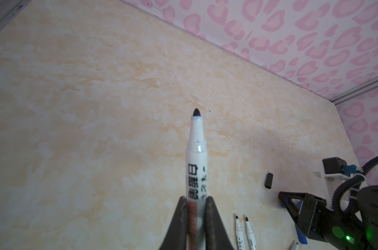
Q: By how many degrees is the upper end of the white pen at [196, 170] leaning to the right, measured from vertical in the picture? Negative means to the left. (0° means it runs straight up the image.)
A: 0
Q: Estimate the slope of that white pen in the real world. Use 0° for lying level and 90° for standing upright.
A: 24°
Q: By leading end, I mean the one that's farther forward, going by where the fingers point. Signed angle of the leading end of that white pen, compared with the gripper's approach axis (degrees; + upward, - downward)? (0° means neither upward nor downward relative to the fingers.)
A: 64
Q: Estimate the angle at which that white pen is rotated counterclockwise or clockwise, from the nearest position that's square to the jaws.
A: 0°
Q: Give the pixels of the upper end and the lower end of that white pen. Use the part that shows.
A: [196, 108] and [196, 249]
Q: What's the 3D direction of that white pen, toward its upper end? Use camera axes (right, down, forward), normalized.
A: [0.00, -1.00, -0.02]
